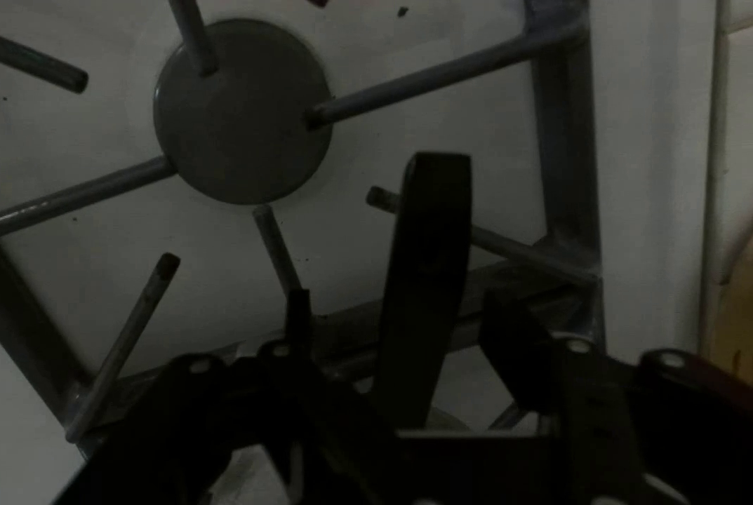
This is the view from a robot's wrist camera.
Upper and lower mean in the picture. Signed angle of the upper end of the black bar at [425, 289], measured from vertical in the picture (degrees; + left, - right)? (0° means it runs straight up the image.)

-11

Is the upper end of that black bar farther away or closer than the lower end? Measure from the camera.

closer

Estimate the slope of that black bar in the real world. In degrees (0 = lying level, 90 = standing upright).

3 deg

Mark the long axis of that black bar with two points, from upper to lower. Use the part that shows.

[450, 152] and [399, 428]

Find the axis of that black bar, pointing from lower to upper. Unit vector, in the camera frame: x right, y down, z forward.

(0.11, -0.88, -0.45)

